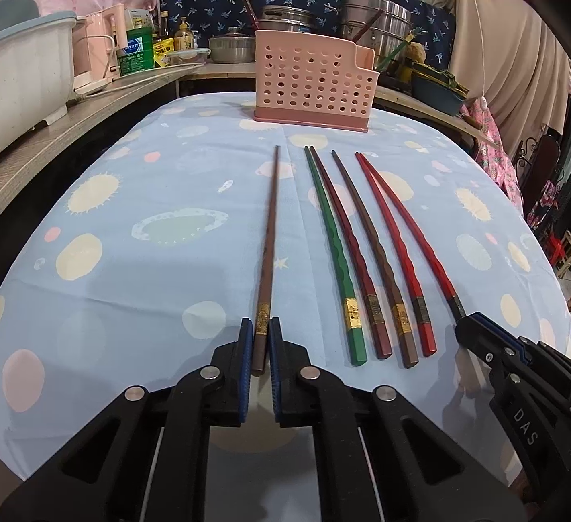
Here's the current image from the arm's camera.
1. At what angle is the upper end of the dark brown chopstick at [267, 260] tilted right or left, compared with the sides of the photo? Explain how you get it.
Ends: upper [277, 145]; lower [257, 375]
Result: 5° right.
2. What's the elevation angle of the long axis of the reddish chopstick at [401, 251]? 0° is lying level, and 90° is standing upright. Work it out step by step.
Ends: lower [430, 355]; upper [356, 152]
Axis, upper to lower (right, down, forward): [-0.01, 0.78, -0.63]
Up: [0.11, -0.62, -0.78]
Result: 0°.
